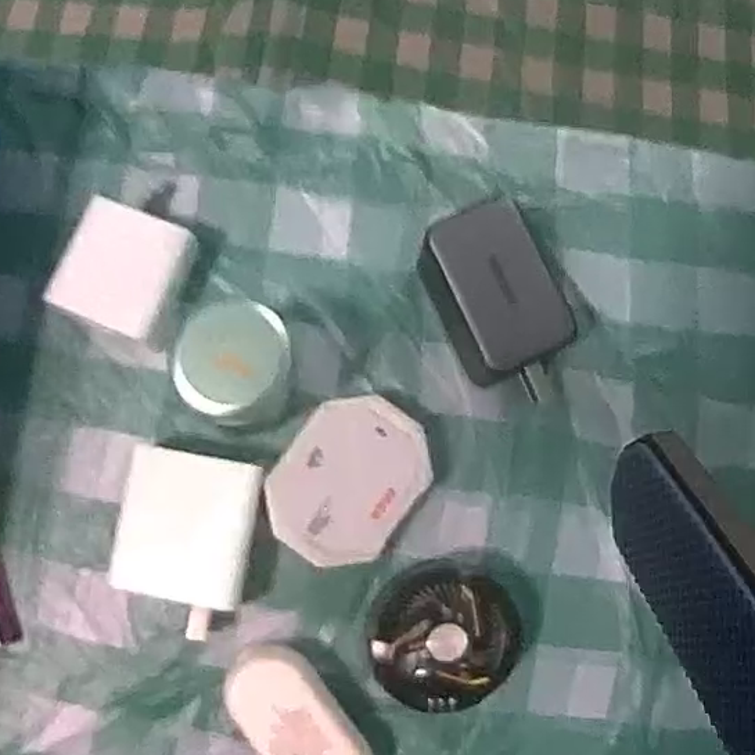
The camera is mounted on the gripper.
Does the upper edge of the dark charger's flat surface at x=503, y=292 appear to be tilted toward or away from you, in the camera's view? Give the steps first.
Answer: Normal (right, down, forward): (0.05, -0.16, -0.99)
Result: Away.
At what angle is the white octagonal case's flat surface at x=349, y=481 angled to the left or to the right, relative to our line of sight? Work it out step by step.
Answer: Normal (right, down, forward): (0.06, -0.15, -0.99)
Result: 1 degree right.
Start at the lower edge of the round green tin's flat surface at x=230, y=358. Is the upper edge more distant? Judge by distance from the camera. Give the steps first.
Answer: Normal (right, down, forward): (0.03, -0.19, -0.98)
Result: Yep.
